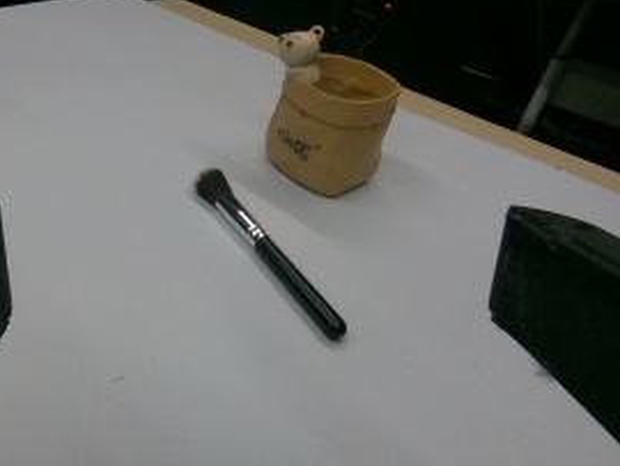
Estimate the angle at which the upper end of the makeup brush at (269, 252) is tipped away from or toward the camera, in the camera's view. 35° away
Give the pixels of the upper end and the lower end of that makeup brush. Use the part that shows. (201, 174) and (341, 335)
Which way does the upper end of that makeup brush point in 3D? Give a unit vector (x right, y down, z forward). (-0.59, -0.60, 0.54)
